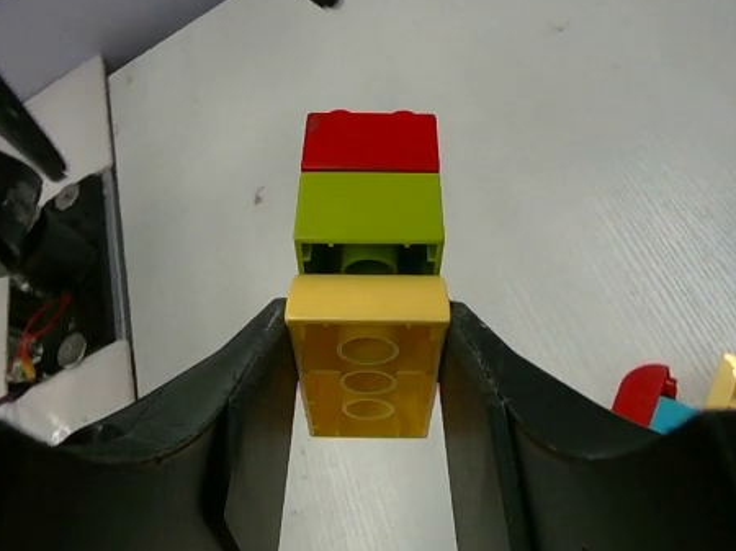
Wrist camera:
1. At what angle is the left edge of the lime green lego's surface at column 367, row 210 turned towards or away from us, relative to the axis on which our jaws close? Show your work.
Normal (right, down, forward): x=0.00, y=-0.51, z=-0.86
Line between the fingertips: x=1.00, y=-0.01, z=-0.02
Result: 1 degree towards
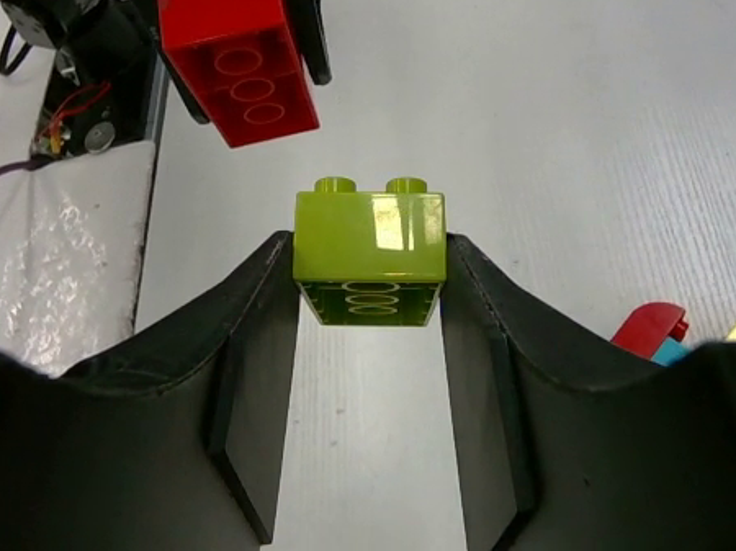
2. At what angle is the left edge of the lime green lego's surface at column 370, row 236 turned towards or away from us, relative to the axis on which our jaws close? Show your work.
Normal (right, down, forward): x=-0.06, y=-0.21, z=-0.98
Line between the fingertips: x=1.00, y=0.00, z=-0.02
Result: 2 degrees away
